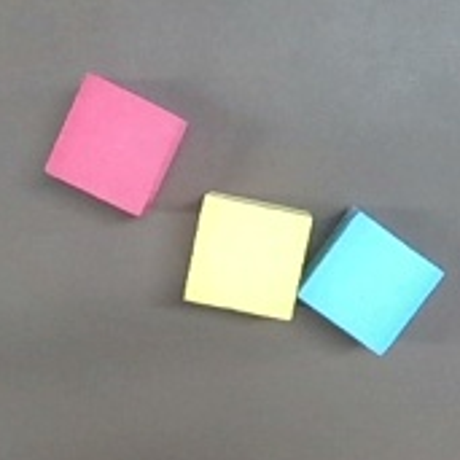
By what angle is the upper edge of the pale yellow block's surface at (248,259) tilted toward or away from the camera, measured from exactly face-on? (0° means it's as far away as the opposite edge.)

6 degrees toward the camera

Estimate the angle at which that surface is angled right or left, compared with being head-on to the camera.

3 degrees left

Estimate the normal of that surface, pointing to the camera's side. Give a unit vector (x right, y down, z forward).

x=-0.06, y=0.08, z=-0.99

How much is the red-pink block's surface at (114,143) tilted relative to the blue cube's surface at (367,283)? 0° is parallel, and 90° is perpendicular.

1 degree

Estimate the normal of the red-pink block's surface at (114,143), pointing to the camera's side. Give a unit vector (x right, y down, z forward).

x=-0.05, y=0.08, z=-1.00

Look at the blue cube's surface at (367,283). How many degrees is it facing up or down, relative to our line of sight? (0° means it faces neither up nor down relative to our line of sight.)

7 degrees down

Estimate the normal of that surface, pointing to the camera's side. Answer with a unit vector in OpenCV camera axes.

x=-0.06, y=0.08, z=-1.00

